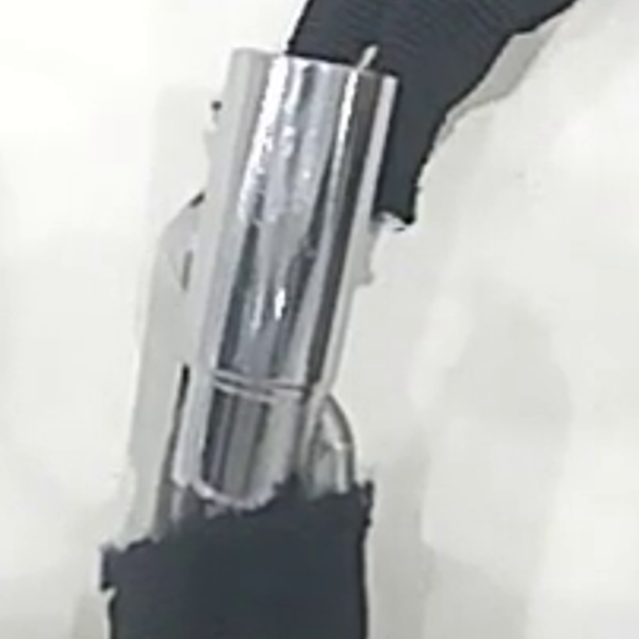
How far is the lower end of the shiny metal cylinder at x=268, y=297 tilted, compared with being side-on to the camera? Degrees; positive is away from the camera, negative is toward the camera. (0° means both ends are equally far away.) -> -1
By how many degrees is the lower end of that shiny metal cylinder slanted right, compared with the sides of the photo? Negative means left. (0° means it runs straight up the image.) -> -11
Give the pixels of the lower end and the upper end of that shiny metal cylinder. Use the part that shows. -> x=219, y=540 and x=317, y=56
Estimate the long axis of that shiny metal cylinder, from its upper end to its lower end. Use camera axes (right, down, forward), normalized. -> (-0.20, 0.98, -0.01)
